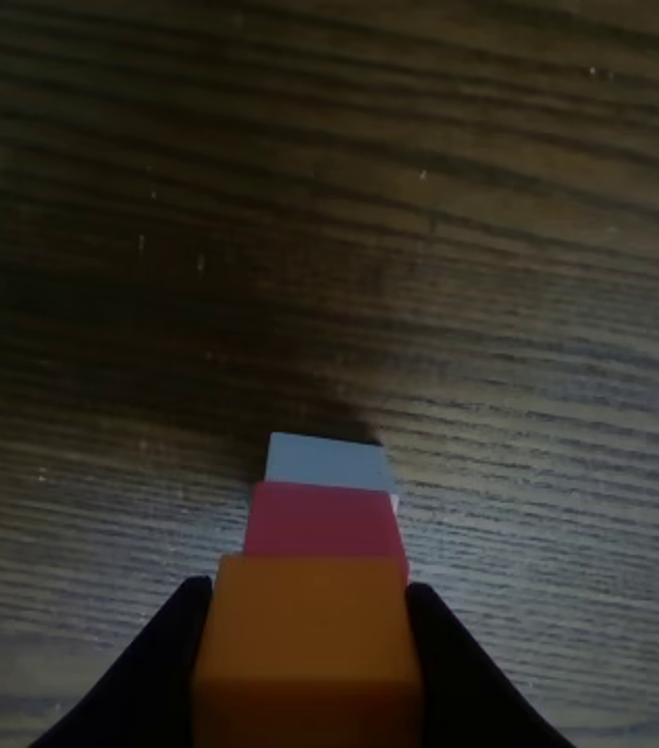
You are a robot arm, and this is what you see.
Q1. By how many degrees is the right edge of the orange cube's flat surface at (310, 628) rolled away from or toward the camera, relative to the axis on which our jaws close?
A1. 4° away from the camera

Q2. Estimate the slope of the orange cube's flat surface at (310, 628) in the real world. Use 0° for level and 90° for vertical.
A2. 82°

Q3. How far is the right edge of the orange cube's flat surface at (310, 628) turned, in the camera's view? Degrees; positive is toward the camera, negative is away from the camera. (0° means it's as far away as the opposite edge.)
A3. -5

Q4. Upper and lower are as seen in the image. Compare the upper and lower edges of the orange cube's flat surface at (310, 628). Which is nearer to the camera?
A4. The lower edge

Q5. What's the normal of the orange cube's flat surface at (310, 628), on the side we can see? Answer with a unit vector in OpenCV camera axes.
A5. [0.07, -0.93, -0.37]

